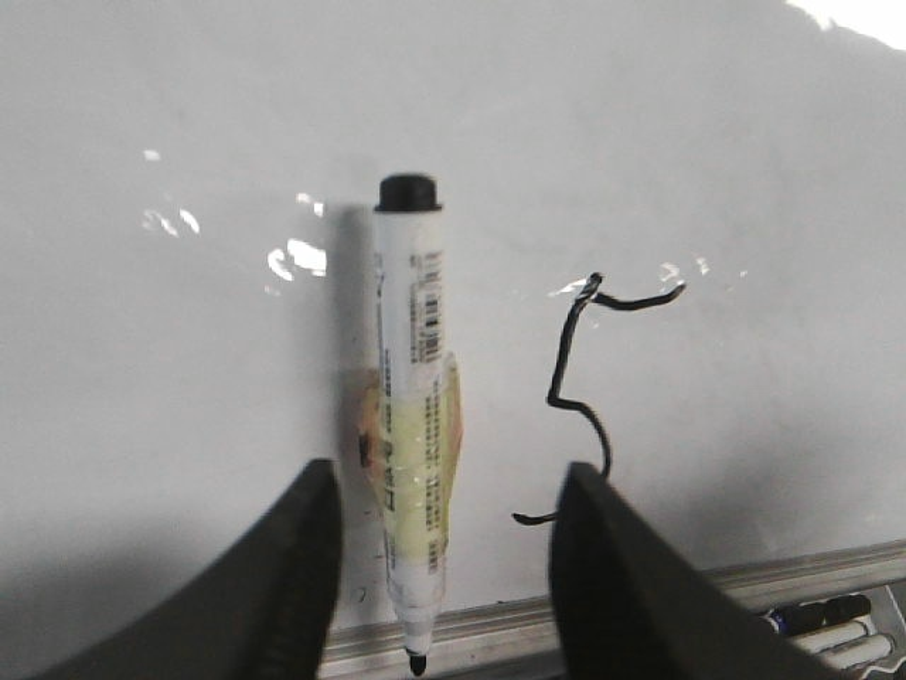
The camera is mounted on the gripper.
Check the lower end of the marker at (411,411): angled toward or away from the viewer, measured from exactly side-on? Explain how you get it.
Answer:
Ends: lower (416,675); upper (407,174)
Axis, upper to lower (right, down, forward): (0.00, 0.93, 0.36)
Result: Away
